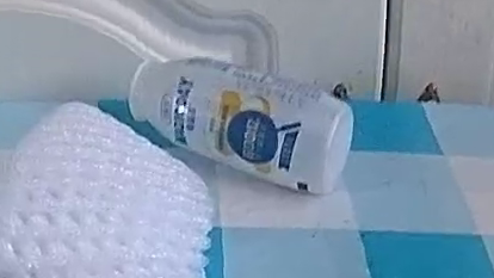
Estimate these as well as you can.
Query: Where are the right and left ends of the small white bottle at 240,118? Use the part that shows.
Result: 347,156 and 130,84
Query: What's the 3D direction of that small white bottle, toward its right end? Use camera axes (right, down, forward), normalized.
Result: [0.89, 0.28, -0.35]
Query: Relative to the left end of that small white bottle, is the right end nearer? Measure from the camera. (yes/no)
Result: Yes.
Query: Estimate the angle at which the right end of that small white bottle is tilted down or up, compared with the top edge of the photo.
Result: Down by 18 deg.
